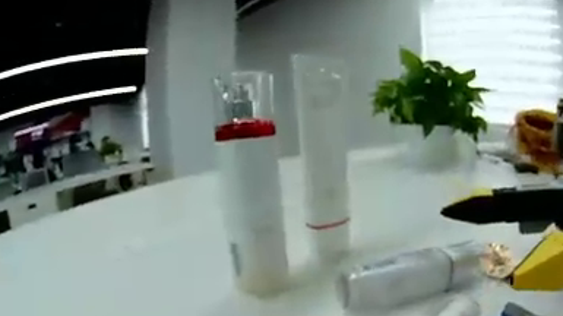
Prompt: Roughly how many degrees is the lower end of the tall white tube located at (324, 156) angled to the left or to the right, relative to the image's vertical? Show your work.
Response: Ends: lower (332, 261); upper (317, 53)
Result: right by 4°

